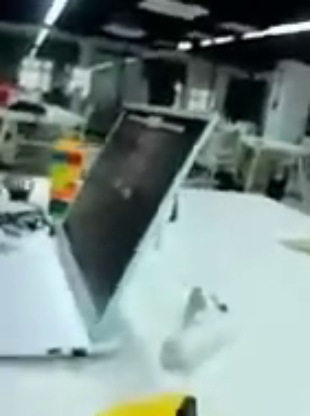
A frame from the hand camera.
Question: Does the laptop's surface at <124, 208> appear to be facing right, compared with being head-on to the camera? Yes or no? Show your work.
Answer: Normal (right, down, forward): [-0.82, -0.44, -0.36]
Result: No.

